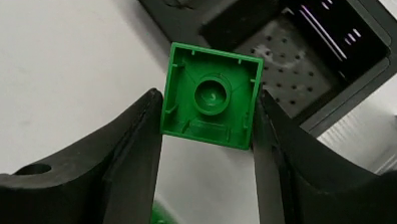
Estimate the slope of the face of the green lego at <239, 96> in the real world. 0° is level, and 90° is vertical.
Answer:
5 degrees
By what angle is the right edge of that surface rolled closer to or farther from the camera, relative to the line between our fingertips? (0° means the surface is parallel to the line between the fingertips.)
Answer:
1 degree closer
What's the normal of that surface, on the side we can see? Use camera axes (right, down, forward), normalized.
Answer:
(-0.09, 0.03, -1.00)
